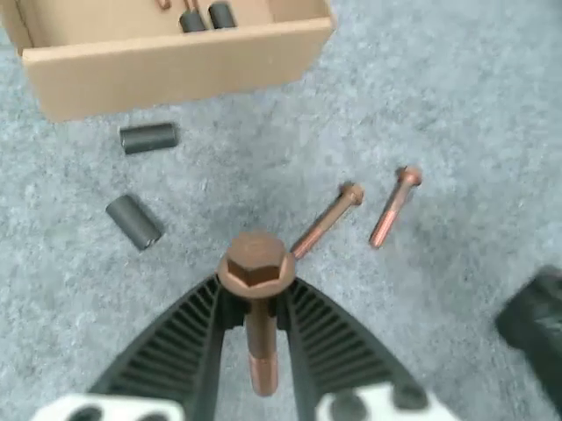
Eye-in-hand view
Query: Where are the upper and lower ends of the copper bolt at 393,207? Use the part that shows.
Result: 414,167 and 373,246
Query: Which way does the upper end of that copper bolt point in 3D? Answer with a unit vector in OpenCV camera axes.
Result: [0.50, -0.80, 0.32]
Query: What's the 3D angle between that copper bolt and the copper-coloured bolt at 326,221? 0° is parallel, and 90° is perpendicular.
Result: 13°
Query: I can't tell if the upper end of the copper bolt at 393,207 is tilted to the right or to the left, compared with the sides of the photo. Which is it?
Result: right
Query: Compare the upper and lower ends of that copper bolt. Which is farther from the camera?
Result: upper
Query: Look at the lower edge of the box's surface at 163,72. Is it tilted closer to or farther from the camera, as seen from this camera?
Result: farther
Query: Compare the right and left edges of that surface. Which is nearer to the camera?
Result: left
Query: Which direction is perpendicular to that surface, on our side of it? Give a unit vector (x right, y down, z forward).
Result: [0.33, 0.93, -0.15]
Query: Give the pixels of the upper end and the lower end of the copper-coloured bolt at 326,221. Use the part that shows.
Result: 359,185 and 293,256
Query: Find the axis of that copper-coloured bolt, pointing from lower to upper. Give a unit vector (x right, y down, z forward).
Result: [0.67, -0.66, 0.34]
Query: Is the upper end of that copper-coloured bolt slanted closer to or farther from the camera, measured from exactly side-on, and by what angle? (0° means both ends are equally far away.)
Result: farther by 23°
